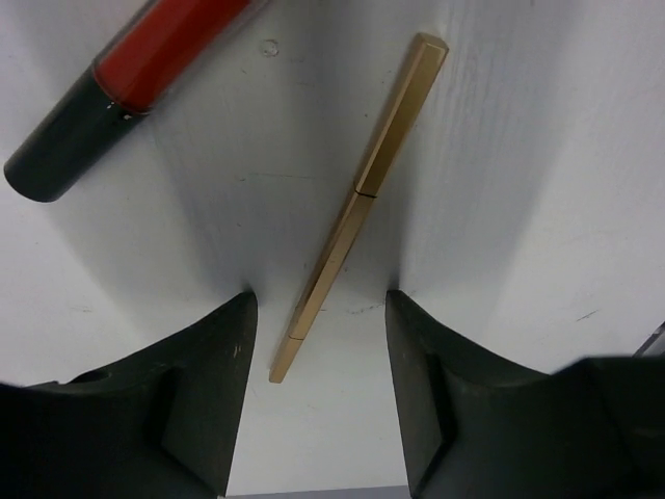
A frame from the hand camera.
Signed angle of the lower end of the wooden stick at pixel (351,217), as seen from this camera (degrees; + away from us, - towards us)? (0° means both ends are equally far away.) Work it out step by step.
Ends: lower (273,382); upper (436,37)
Axis, upper to lower (right, down, forward): (-0.31, 0.68, 0.67)
Result: 46

